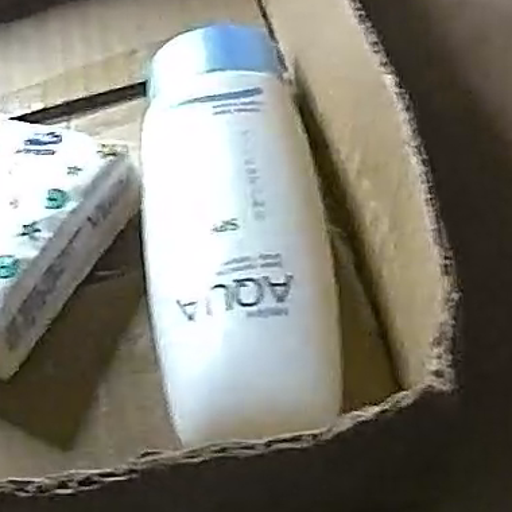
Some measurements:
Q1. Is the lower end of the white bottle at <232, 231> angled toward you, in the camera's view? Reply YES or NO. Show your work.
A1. Ends: lower <251, 439>; upper <209, 25>
Axis, upper to lower (right, down, forward): x=0.09, y=0.78, z=-0.62
Result: YES

